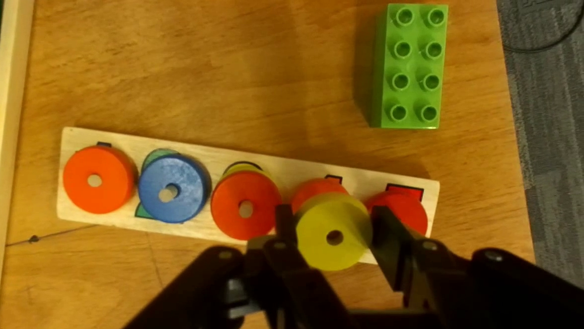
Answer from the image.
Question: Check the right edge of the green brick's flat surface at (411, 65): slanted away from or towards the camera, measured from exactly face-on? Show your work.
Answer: Normal (right, down, forward): (0.08, 0.07, -0.99)
Result: Away.

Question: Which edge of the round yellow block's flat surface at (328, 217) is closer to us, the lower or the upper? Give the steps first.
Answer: Normal (right, down, forward): (0.04, 0.18, -0.98)
Result: Upper.

